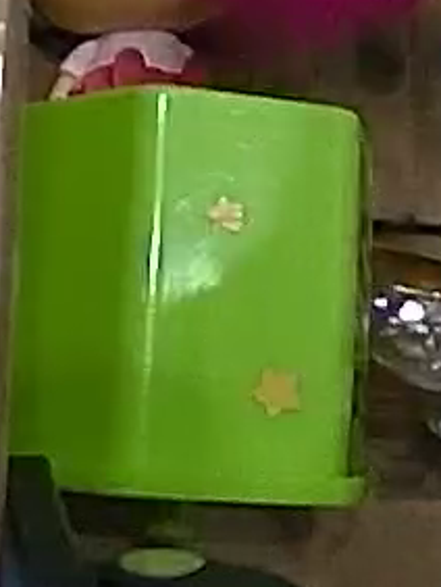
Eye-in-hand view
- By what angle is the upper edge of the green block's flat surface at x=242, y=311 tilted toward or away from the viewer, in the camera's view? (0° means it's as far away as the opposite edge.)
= away from the viewer by 6 degrees
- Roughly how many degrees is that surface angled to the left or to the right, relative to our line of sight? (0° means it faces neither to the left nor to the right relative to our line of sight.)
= to the right by 22 degrees
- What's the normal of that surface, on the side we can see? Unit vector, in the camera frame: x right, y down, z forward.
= [0.37, -0.10, -0.92]
